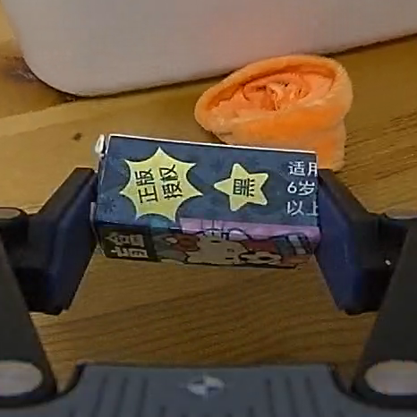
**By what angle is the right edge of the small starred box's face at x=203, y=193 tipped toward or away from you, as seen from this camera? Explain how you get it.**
Normal (right, down, forward): [0.00, -0.49, -0.87]
Result: 0°

